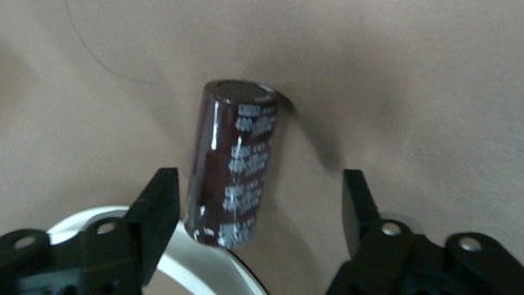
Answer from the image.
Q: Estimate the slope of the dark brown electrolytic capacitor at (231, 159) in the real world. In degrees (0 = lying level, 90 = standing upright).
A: 1 degree
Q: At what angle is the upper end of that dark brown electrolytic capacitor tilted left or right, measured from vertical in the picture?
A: 9 degrees right
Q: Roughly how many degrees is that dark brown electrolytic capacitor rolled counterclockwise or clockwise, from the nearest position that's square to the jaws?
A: 11 degrees clockwise
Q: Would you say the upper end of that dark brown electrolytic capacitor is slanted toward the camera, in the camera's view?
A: Yes
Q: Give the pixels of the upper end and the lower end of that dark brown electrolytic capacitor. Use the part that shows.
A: (243, 80) and (218, 246)
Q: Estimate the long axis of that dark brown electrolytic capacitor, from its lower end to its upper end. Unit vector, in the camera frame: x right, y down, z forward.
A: (0.15, -0.89, -0.43)
